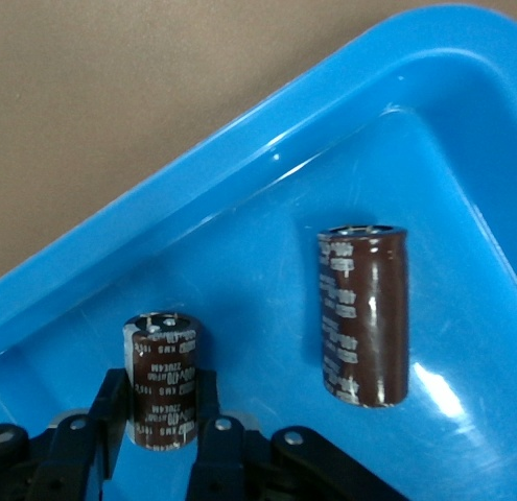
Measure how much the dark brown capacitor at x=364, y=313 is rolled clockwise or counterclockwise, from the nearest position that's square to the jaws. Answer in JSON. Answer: {"direction": "counterclockwise", "degrees": 5}
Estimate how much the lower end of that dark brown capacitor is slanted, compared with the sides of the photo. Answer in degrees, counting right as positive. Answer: 2
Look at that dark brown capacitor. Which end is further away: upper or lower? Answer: The lower end
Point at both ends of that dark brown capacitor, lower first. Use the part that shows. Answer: x=367, y=406 and x=361, y=225
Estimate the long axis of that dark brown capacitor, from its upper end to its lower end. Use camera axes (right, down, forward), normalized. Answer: (0.08, 0.98, 0.19)
